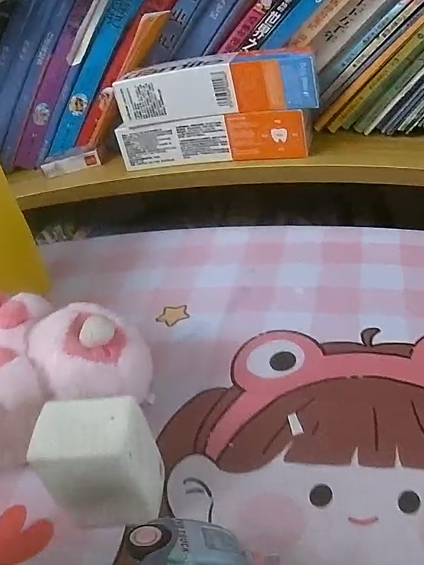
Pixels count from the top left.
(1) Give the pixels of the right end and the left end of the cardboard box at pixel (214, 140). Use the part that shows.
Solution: (310, 134) and (118, 153)
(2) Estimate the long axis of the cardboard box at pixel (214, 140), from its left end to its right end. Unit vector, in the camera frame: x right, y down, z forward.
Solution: x=0.95, y=-0.02, z=-0.30
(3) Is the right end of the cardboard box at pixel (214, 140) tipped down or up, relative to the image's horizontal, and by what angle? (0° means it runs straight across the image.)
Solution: up by 6 degrees
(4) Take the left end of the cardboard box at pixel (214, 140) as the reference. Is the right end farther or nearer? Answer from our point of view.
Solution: nearer
